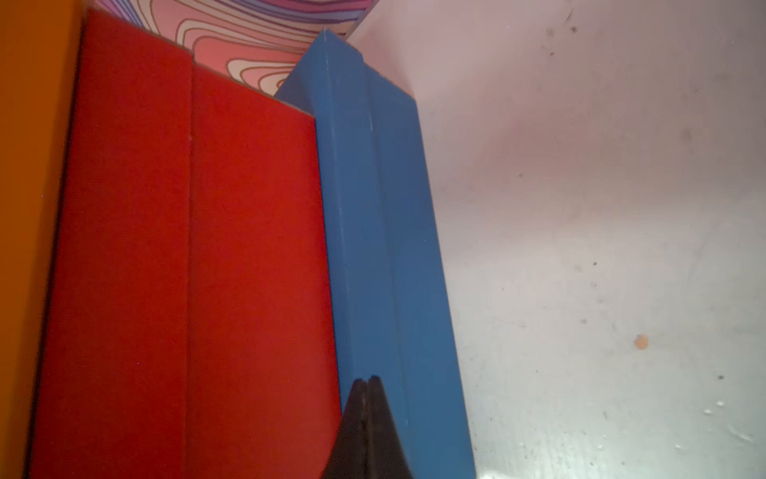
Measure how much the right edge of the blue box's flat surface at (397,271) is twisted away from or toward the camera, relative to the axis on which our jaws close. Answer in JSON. {"direction": "away", "degrees": 46}
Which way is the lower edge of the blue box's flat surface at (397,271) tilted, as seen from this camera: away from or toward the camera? Toward.
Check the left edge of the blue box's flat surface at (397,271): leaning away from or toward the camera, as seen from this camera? Toward.
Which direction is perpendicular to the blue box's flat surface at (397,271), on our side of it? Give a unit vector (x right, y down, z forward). [0.74, -0.23, -0.63]
